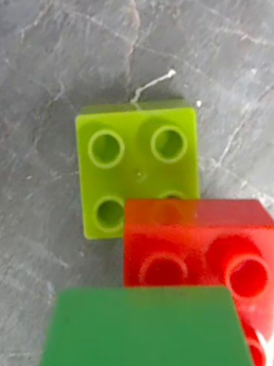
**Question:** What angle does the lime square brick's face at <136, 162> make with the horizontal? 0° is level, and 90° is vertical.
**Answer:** 4°

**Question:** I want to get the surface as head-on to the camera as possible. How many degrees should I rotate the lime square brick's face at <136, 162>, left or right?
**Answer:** Turn it 3° right

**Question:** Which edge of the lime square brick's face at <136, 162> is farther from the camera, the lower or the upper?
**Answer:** The lower edge

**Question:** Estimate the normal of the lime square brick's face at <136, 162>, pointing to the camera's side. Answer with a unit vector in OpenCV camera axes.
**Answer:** (-0.05, 0.29, -0.96)

